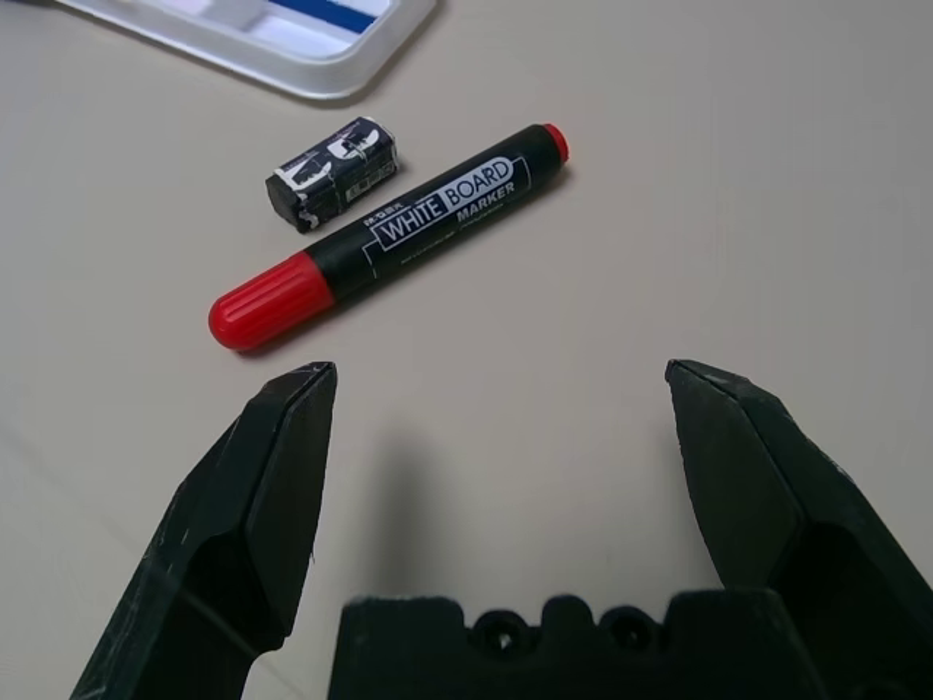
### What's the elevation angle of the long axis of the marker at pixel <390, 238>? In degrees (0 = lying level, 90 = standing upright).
2°

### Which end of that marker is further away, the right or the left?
Right

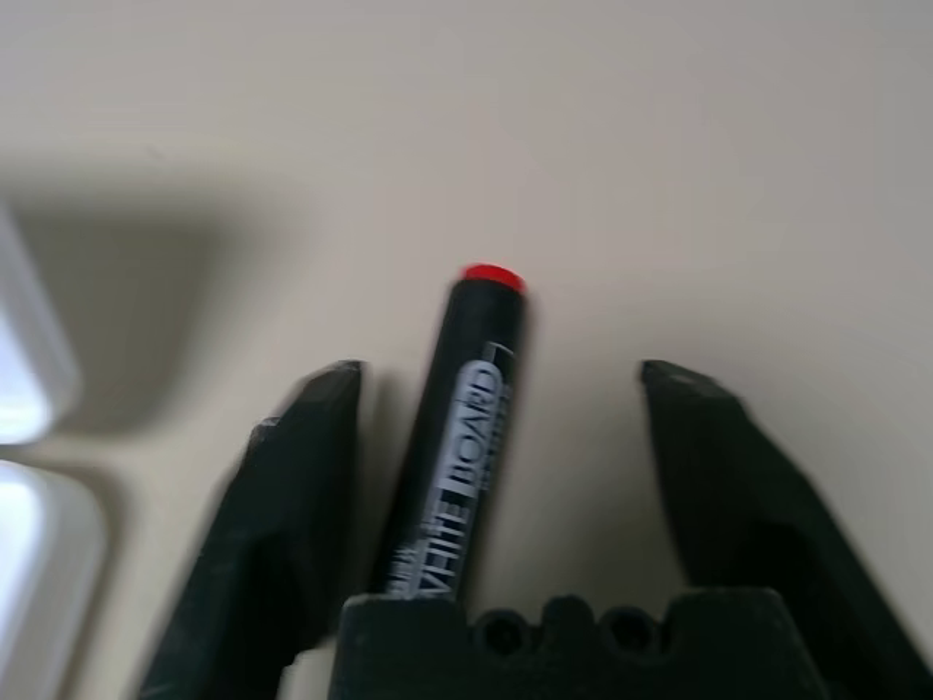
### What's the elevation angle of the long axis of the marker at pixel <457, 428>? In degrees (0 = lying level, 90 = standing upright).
3°

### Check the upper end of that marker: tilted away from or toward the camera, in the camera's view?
Away

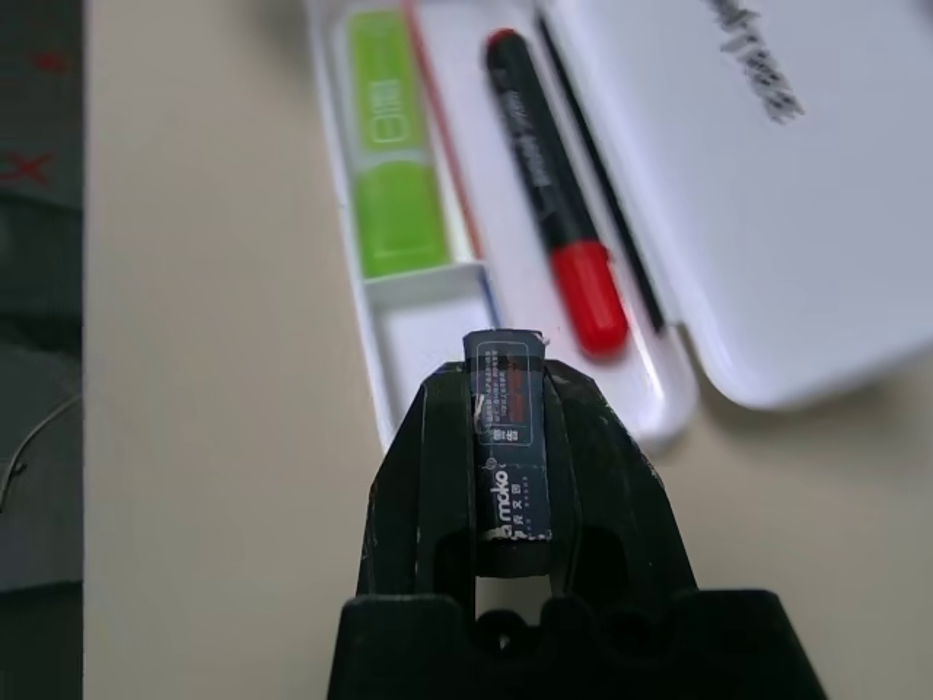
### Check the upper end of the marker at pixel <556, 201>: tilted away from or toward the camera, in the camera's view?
Away

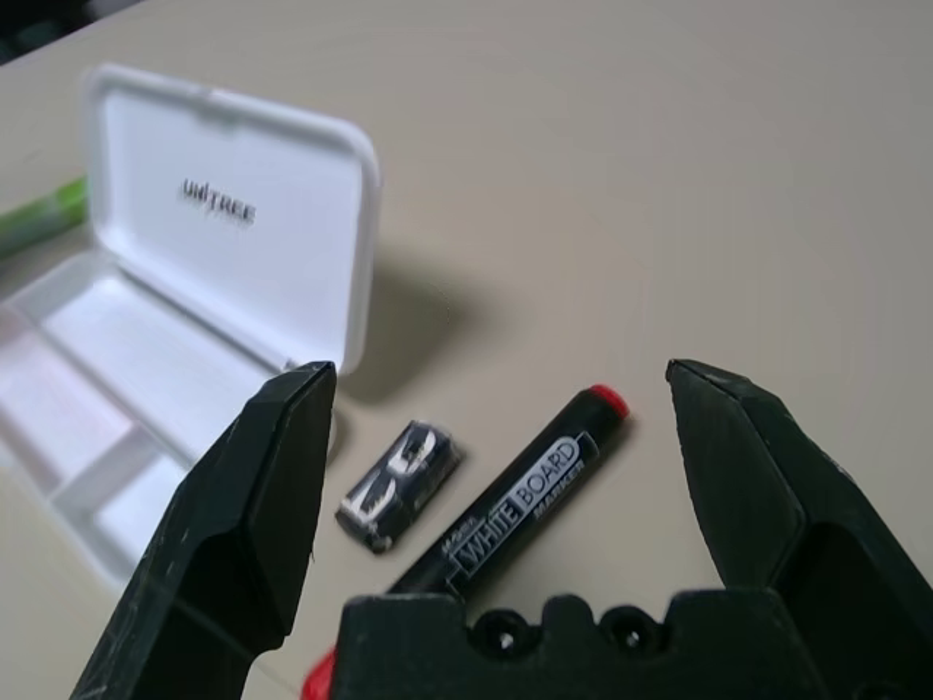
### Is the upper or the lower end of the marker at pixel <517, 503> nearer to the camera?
Lower

